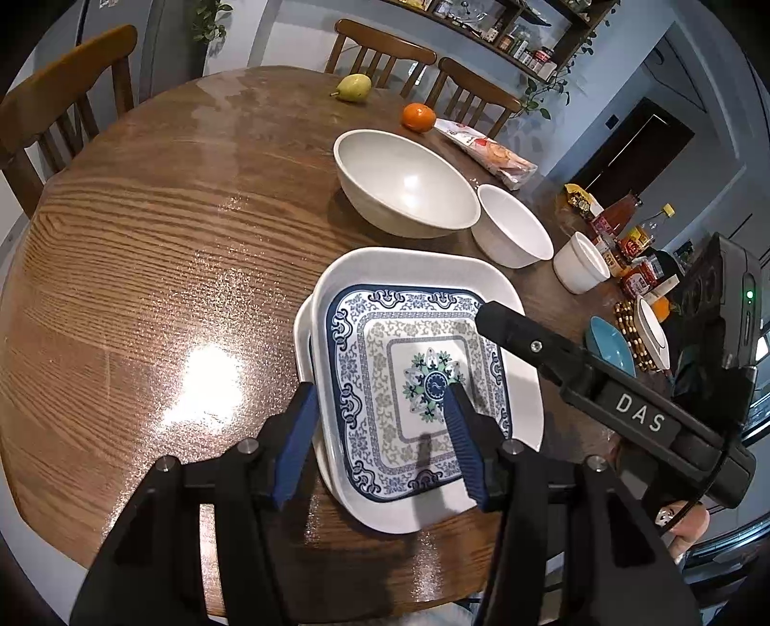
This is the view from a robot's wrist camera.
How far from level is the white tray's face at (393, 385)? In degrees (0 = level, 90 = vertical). 15 degrees
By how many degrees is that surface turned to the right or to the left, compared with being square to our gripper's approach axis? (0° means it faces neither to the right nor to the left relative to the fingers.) right by 27 degrees
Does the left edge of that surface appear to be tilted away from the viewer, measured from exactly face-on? no
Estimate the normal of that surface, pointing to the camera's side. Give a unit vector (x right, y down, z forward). (0.41, -0.27, -0.87)
